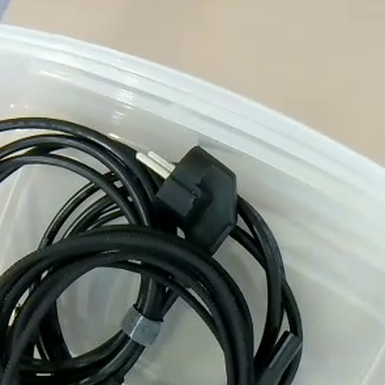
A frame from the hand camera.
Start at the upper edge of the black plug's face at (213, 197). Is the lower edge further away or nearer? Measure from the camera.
Further away
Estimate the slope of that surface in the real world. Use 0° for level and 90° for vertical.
28 deg
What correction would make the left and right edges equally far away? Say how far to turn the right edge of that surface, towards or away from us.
Turn it towards us by 7 deg
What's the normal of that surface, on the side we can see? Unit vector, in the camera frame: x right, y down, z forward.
x=0.08, y=0.34, z=-0.94
